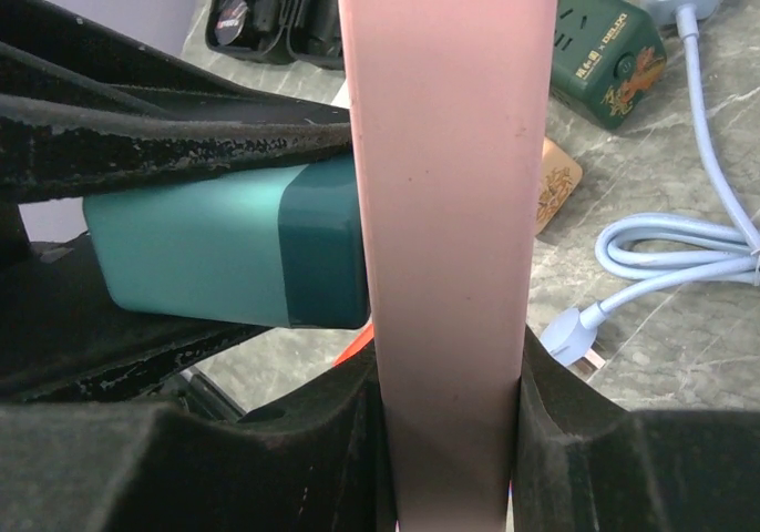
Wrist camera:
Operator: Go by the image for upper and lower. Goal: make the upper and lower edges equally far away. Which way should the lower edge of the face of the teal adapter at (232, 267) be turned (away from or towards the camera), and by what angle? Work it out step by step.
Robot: Normal (right, down, forward): (-0.22, 0.44, -0.87)
Result: Turn it 30 deg towards the camera.
